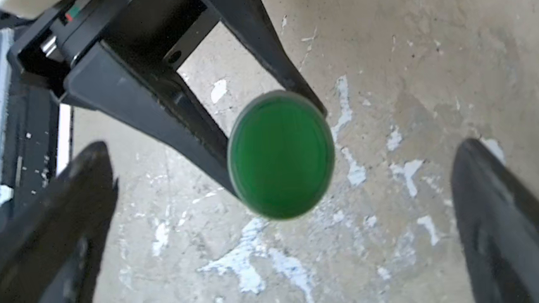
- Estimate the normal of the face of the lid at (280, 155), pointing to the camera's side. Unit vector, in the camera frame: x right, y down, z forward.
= (-0.05, 0.16, -0.99)
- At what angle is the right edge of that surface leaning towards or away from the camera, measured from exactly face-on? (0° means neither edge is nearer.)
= Towards the camera by 1 degree
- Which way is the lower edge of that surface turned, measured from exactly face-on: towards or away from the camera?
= Away from the camera
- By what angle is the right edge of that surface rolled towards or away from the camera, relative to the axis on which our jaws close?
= Towards the camera by 1 degree
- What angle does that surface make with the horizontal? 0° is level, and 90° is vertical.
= 13 degrees
